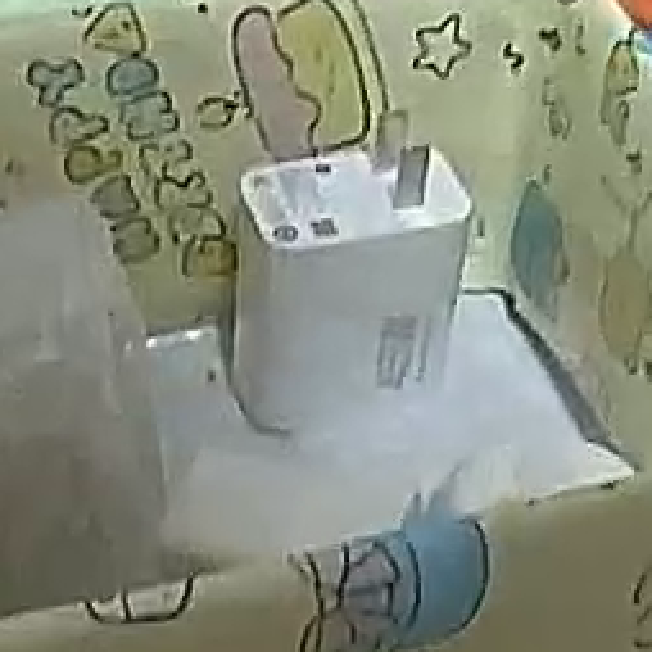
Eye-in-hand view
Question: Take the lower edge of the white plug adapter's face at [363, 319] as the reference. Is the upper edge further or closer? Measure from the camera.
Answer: closer

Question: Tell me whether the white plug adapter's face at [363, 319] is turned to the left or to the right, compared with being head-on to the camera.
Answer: to the right

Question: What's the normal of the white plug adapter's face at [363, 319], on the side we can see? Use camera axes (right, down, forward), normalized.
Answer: (0.29, 0.67, -0.68)

